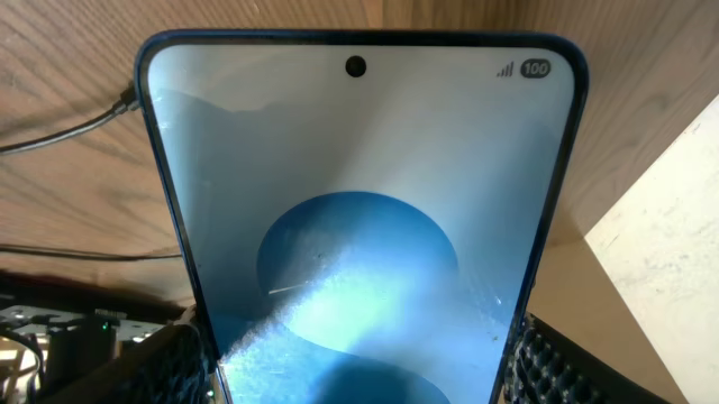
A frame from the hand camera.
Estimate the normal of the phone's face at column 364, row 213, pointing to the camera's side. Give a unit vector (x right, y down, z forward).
x=-0.03, y=0.41, z=-0.91
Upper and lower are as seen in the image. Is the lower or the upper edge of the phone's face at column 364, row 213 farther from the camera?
the lower edge
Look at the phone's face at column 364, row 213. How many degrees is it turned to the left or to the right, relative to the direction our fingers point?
1° to the left
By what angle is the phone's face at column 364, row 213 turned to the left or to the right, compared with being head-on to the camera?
1° to the left
